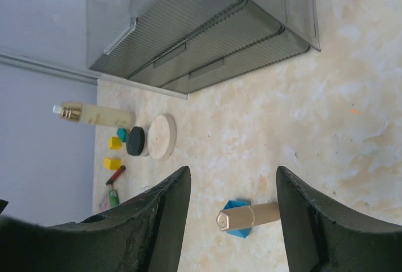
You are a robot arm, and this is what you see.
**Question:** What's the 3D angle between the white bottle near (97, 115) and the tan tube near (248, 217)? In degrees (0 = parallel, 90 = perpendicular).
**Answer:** 4°.

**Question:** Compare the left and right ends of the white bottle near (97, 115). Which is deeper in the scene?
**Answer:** Right.

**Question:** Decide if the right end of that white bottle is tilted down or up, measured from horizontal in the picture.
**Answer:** Down.

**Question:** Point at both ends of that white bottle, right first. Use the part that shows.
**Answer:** (135, 122) and (53, 108)

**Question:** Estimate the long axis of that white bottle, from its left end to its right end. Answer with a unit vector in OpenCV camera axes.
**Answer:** (0.81, 0.13, 0.58)

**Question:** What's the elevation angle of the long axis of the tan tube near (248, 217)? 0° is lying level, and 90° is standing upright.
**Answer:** 86°.

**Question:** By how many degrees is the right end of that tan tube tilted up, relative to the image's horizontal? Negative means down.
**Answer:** 10

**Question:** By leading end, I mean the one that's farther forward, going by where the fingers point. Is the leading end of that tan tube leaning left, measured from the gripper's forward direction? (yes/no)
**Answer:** No.

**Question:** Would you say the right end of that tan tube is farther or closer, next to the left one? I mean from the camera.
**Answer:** Farther.

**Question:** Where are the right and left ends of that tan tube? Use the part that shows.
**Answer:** (279, 211) and (216, 222)

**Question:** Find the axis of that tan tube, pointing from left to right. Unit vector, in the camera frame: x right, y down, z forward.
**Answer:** (0.84, 0.09, 0.54)

